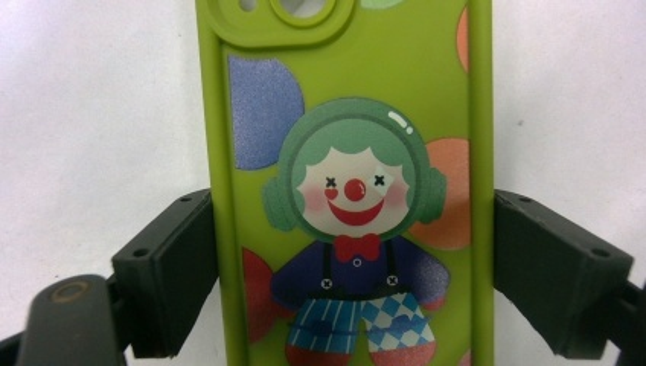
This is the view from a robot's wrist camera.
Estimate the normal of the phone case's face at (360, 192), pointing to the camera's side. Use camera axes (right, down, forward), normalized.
[-0.02, 0.10, -0.99]
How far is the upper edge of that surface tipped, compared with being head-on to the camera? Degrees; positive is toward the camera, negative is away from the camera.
8
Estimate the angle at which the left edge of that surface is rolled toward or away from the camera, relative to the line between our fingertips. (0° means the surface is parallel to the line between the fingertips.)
1° away from the camera.
